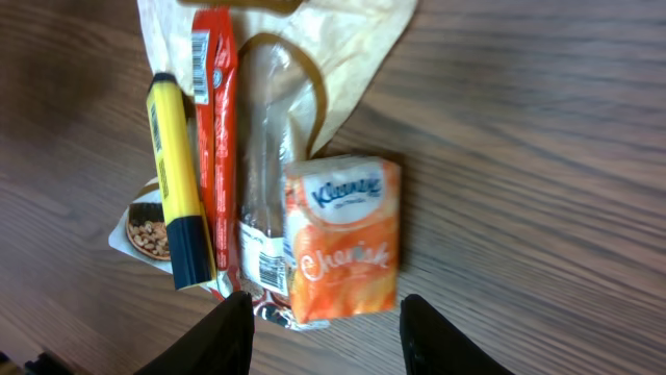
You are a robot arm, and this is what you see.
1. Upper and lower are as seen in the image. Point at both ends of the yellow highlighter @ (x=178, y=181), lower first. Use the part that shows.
(x=195, y=285) and (x=160, y=73)
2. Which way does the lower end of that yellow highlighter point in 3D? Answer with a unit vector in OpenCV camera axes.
(0.24, 0.96, -0.17)
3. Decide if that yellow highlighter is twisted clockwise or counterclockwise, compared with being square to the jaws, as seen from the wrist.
Counterclockwise.
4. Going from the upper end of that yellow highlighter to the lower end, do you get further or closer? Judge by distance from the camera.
Closer.
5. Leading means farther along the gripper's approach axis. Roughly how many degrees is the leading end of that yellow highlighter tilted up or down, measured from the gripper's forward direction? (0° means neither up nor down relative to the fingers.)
55° up.
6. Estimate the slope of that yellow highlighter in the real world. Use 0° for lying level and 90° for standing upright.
16°.
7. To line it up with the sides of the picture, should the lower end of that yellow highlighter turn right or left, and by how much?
Turn it 9° left.
